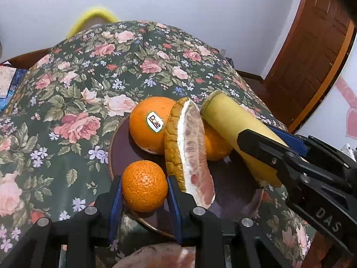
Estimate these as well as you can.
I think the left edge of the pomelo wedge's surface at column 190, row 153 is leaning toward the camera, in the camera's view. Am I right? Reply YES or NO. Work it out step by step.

Normal (right, down, forward): [0.65, -0.17, -0.74]
Result: YES

